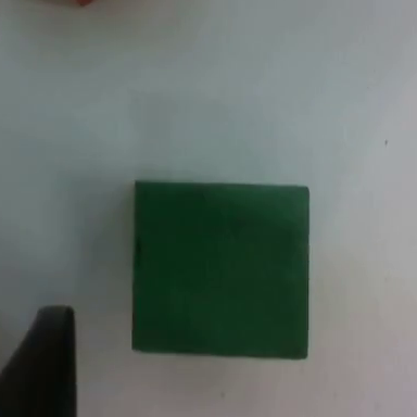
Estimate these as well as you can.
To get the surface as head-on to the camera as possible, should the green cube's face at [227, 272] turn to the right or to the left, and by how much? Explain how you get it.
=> Normal (right, down, forward): x=0.08, y=0.04, z=-1.00
Result: Turn it 6° to the left
